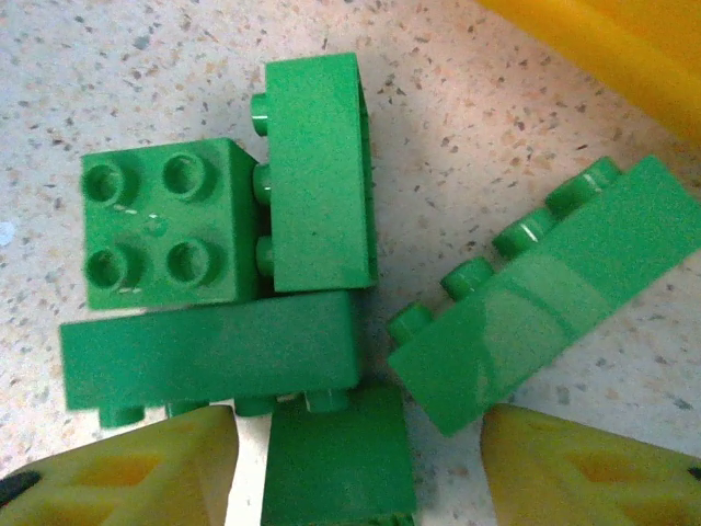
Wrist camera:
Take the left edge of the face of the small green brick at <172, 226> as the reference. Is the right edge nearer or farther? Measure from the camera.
nearer
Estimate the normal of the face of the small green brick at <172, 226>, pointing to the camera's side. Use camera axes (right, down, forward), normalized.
[-0.11, -0.06, -0.99]
